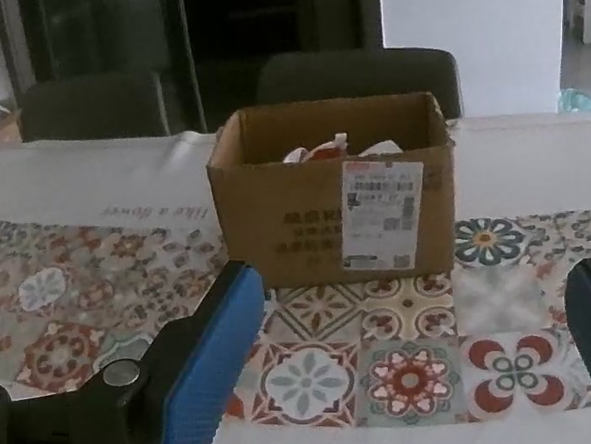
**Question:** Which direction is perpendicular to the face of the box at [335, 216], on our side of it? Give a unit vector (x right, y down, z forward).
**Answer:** (-0.09, 0.58, -0.81)

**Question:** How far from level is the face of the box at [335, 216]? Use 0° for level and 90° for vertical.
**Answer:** 90 degrees

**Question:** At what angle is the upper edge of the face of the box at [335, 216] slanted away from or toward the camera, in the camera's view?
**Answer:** 35 degrees toward

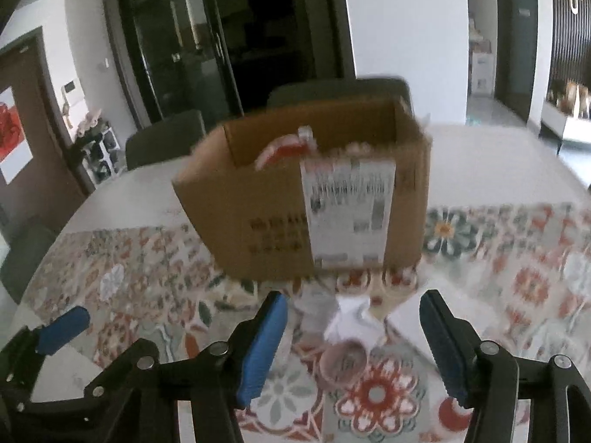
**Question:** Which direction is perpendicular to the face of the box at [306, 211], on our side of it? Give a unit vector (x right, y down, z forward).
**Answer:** (-0.11, 0.68, -0.73)

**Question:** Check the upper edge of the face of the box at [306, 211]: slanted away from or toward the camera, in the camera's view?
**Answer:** toward

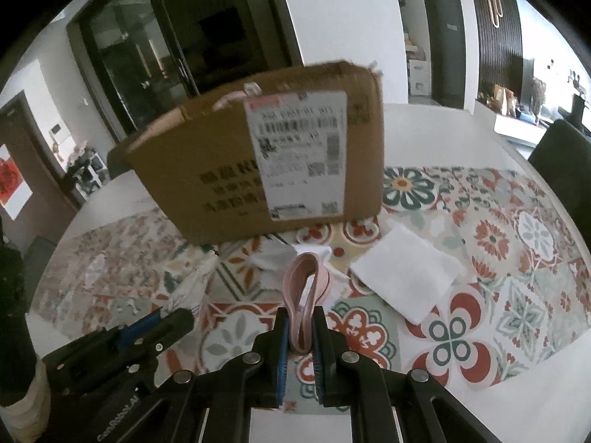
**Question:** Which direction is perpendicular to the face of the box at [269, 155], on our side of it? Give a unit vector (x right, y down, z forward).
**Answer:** (0.02, 0.71, -0.70)

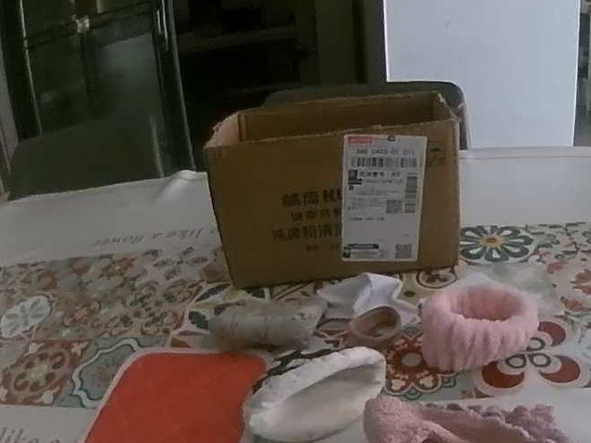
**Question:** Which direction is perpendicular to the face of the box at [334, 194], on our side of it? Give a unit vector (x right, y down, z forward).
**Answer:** (-0.09, 0.42, -0.90)

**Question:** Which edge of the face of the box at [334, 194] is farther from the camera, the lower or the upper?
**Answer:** lower

